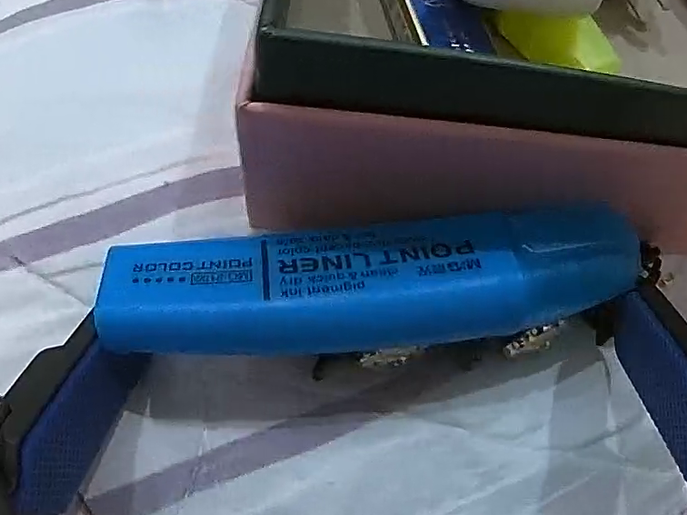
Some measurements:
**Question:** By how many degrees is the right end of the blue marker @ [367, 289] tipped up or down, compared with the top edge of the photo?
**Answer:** Up by 6°.

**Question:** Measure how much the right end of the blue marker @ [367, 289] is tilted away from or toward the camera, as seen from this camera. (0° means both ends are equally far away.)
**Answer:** Away by 7°.

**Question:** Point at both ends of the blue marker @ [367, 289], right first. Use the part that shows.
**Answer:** [640, 246] and [93, 306]

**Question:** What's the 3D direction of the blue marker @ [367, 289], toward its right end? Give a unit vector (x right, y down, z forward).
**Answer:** (0.99, -0.10, 0.05)

